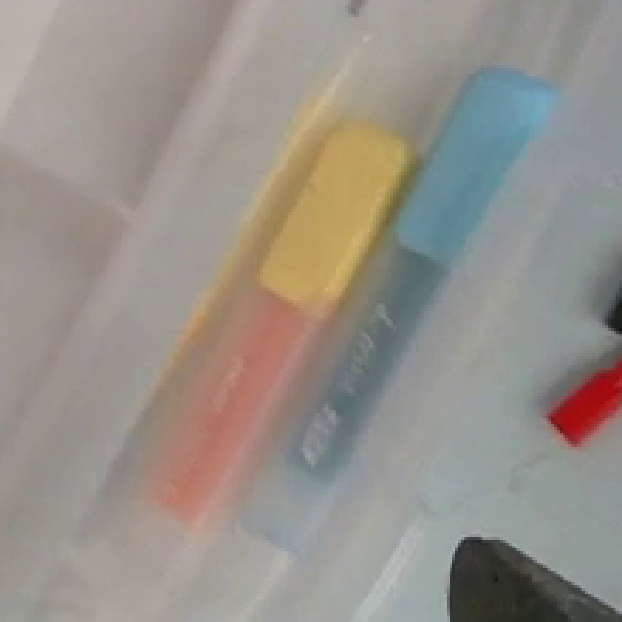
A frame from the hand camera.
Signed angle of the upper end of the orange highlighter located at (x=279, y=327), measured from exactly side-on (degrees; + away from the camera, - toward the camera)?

-5

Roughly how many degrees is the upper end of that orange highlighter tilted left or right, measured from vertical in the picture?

Right by 29 degrees.

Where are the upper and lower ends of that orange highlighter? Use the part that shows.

(x=386, y=130) and (x=175, y=517)

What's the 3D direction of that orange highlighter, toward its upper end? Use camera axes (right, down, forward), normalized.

x=0.48, y=-0.88, z=-0.07

